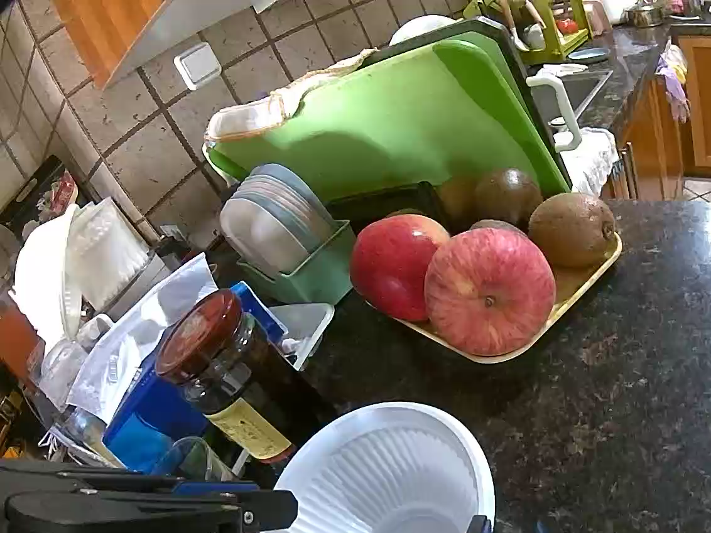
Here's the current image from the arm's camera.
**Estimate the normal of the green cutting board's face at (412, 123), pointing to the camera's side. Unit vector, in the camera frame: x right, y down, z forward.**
[-0.30, 0.88, -0.37]

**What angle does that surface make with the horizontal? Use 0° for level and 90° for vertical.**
70 deg

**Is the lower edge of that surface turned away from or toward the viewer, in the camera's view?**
Away

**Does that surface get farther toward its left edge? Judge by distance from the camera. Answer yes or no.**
Yes

